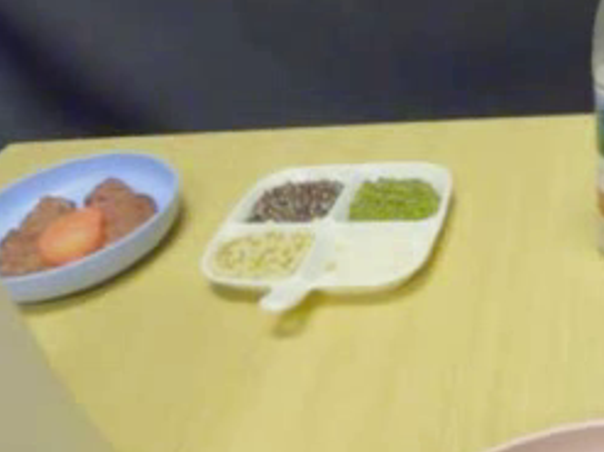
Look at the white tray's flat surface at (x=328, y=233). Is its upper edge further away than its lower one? yes
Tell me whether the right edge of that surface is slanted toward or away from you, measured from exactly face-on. toward me
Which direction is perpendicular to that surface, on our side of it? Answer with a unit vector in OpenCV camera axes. x=-0.19, y=-0.83, z=-0.52
